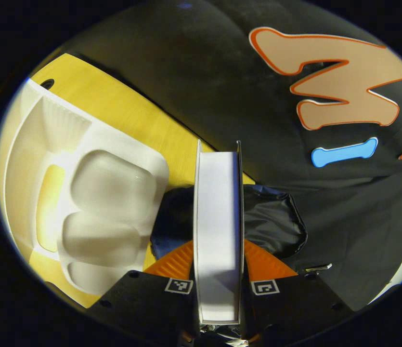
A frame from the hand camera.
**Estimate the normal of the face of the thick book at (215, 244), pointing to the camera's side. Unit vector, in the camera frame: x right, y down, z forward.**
[-0.16, -0.37, -0.92]

